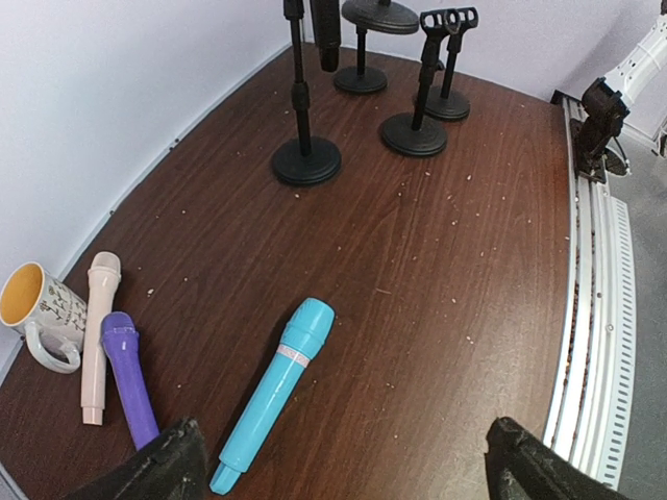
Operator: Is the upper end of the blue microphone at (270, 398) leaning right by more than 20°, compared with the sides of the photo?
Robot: Yep
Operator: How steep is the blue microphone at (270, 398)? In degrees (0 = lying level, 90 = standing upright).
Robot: 4°
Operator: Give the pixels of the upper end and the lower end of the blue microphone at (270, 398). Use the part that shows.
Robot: (324, 303) and (216, 493)
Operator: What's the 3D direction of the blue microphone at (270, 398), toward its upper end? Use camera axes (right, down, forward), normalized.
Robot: [0.47, -0.78, 0.42]
